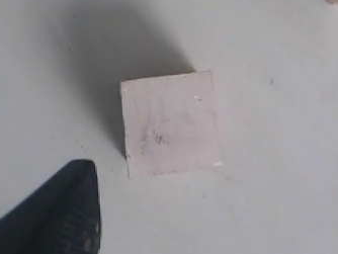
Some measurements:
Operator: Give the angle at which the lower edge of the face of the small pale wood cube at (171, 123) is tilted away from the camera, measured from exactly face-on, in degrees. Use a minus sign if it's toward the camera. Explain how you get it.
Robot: Normal (right, down, forward): (0.08, 0.08, -0.99)
Result: 4
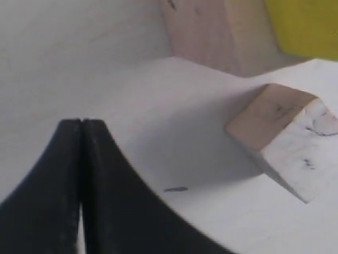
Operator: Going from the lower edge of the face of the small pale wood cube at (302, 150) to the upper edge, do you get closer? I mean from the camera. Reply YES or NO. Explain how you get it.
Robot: Normal (right, down, forward): (0.30, 0.26, -0.92)
Result: YES
